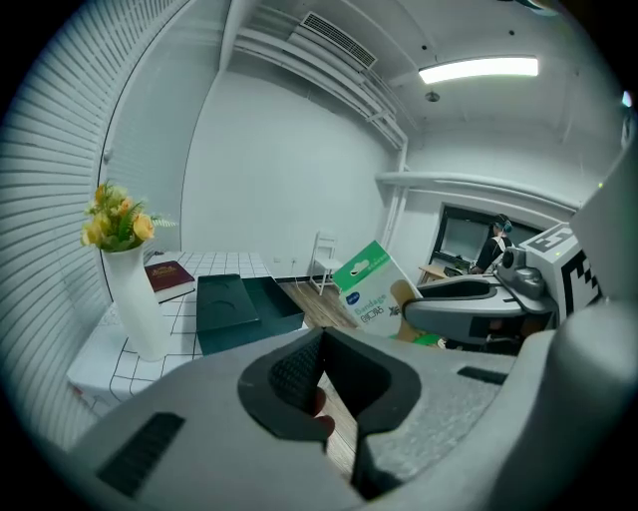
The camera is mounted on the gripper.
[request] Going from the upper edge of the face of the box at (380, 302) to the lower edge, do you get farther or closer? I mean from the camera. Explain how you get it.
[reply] Normal (right, down, forward): x=-0.41, y=0.16, z=-0.90
Result: Farther.
